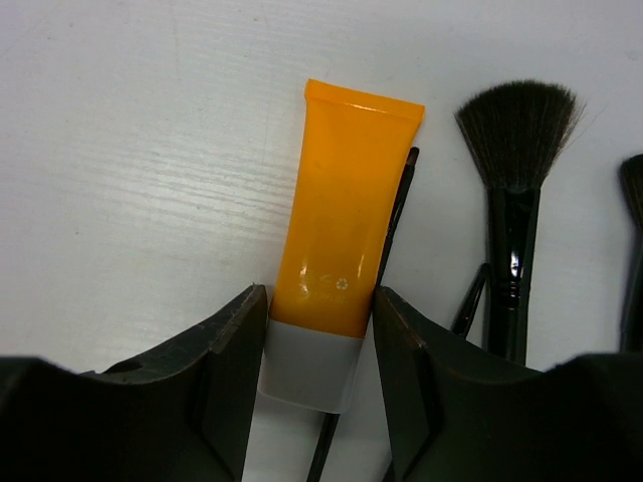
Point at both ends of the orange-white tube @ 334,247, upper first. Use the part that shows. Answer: 367,91 and 301,405
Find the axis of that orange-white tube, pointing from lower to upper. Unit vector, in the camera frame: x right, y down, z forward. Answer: [0.21, -0.98, 0.01]
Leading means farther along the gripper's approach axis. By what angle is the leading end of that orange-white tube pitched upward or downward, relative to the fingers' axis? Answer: 40 deg upward
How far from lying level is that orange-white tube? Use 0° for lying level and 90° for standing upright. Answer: 0 deg
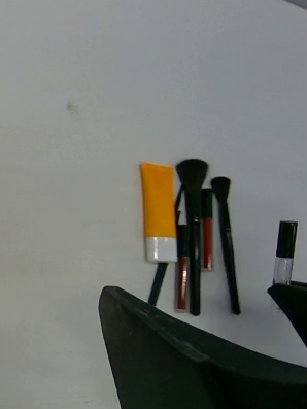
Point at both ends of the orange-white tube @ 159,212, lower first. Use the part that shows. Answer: 161,262 and 156,161
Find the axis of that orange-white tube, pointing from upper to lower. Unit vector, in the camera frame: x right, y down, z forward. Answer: [0.06, 0.94, -0.32]
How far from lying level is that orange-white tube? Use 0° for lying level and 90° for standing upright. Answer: 5 deg
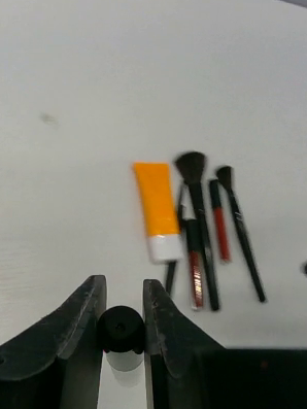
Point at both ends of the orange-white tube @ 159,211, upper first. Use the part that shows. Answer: 153,160 and 165,261
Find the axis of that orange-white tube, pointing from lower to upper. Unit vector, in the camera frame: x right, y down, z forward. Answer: [-0.11, -0.92, 0.38]
